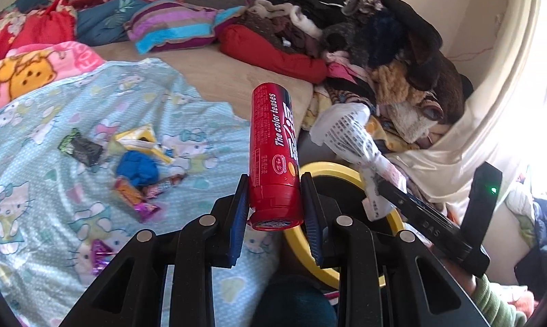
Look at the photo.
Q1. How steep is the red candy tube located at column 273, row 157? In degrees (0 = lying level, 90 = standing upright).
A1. 19°.

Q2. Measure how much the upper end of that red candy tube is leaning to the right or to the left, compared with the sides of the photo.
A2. 3° to the left.

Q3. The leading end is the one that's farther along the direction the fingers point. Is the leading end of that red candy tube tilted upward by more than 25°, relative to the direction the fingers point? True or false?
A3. True.

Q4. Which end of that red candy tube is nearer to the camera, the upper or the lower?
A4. The lower end.

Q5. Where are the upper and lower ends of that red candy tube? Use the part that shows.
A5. column 270, row 82 and column 277, row 231

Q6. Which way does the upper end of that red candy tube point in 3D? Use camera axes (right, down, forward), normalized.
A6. [-0.04, -0.91, 0.40]

